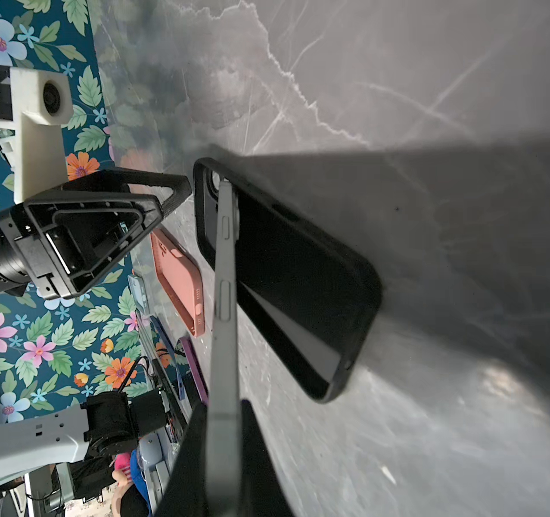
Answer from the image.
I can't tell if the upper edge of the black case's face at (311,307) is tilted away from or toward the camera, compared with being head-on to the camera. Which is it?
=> Toward.
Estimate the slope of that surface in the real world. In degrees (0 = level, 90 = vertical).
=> 2°.
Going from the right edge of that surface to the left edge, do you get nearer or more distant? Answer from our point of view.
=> More distant.
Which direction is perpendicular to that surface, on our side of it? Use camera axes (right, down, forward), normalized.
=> [-0.79, 0.24, -0.57]
